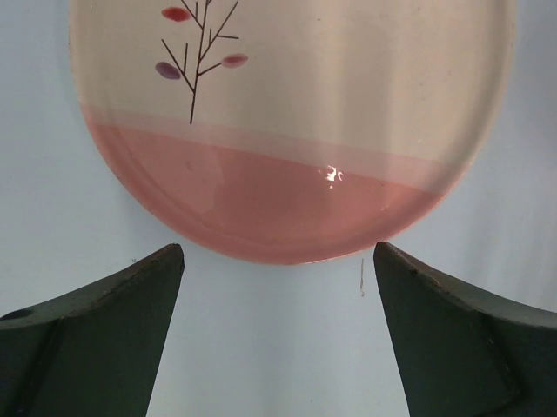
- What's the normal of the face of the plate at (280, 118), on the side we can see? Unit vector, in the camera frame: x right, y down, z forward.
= (-0.02, 0.26, -0.96)
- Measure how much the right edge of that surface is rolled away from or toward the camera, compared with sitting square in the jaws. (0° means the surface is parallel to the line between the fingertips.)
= toward by 1°
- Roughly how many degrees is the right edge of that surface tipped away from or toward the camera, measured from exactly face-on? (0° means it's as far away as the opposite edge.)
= toward by 1°
